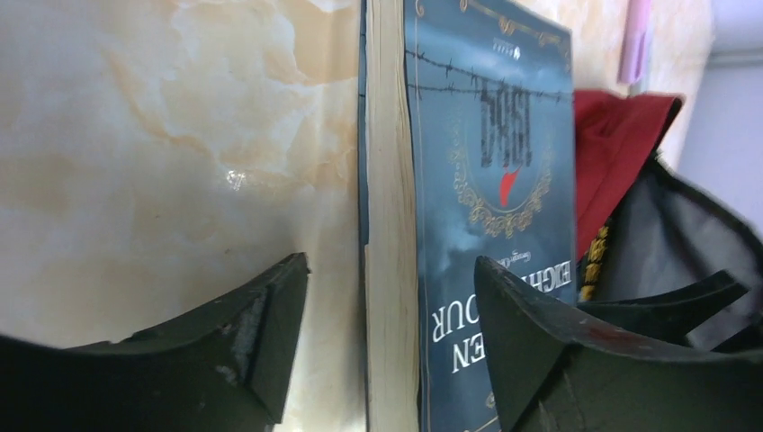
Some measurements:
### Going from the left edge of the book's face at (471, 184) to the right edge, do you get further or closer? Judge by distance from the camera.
Further.

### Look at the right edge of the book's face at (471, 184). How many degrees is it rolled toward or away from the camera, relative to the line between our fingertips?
Away by 36°.

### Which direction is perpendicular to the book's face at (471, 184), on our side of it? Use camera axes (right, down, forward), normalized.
x=0.57, y=0.00, z=-0.82

